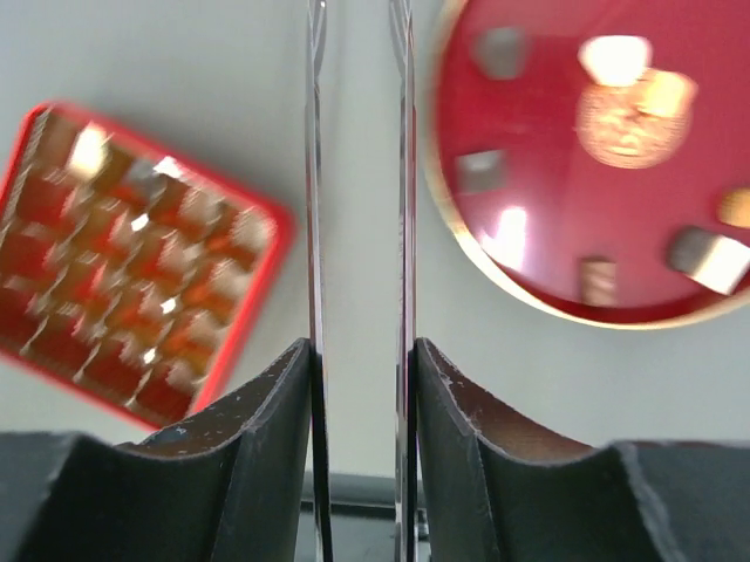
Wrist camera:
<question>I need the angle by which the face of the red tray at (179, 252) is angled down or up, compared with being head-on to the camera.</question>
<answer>down by 8 degrees</answer>
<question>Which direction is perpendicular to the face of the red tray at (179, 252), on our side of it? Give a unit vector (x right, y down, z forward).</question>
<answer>[0.06, 0.18, -0.98]</answer>
